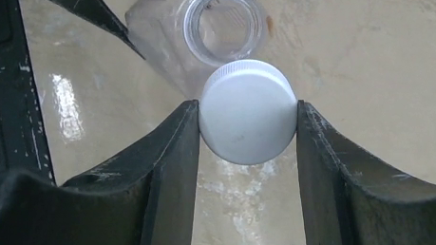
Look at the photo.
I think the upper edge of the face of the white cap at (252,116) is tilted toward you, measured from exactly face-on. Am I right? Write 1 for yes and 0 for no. 1
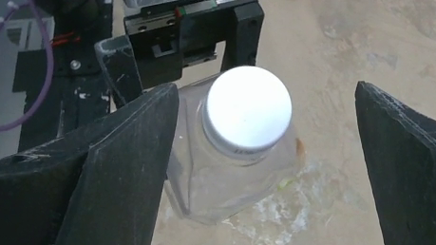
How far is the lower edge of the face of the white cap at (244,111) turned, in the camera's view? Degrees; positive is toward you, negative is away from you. 16
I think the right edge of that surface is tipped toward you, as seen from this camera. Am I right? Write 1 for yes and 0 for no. 0
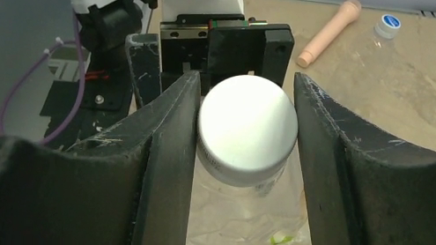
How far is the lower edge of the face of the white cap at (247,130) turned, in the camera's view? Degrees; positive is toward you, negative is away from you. 23
